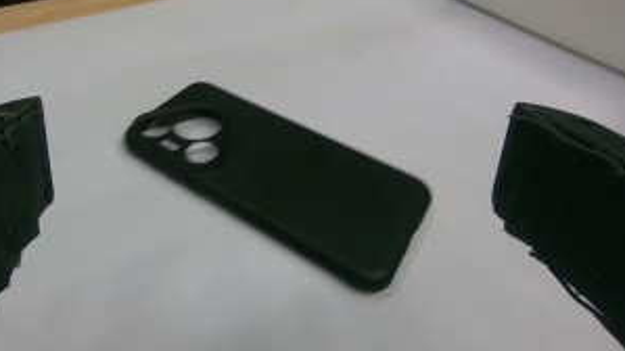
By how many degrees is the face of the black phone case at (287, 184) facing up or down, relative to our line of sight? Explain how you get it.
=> Normal (right, down, forward): (0.15, -0.68, -0.72)
Result: 42° up
